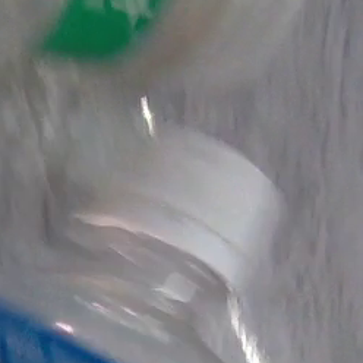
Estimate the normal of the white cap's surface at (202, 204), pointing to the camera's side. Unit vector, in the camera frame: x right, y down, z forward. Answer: (0.53, -0.03, -0.85)
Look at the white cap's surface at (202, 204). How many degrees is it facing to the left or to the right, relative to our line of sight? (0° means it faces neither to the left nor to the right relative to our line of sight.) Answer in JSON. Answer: {"direction": "right", "degrees": 34}
